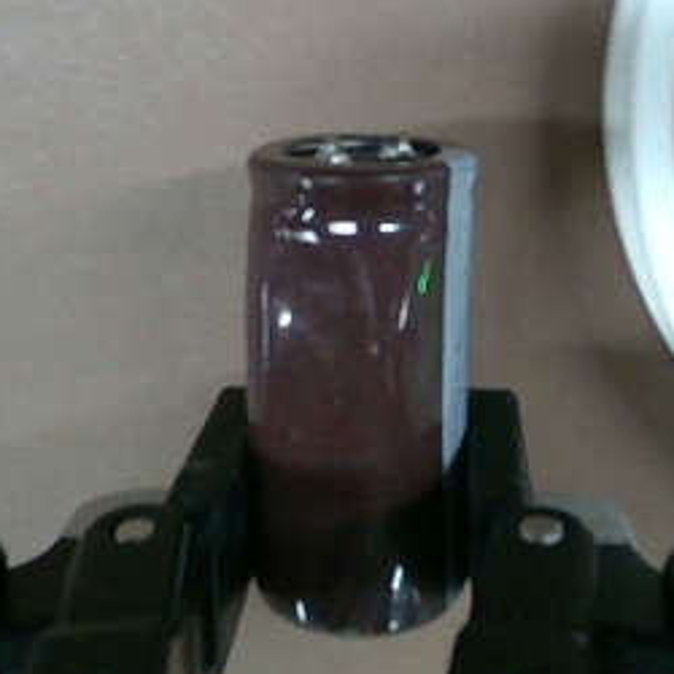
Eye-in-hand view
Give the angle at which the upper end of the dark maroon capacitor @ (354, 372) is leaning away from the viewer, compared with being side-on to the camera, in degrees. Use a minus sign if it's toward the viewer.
-18

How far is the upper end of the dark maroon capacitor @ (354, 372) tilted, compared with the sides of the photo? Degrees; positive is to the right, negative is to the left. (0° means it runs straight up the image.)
-1

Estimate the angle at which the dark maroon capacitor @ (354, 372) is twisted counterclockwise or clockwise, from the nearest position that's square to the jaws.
0 degrees

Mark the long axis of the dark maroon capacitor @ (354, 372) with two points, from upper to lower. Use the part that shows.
(349, 136) and (360, 634)

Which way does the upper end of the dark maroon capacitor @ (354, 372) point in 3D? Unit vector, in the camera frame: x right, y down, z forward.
x=-0.03, y=-0.96, z=-0.27

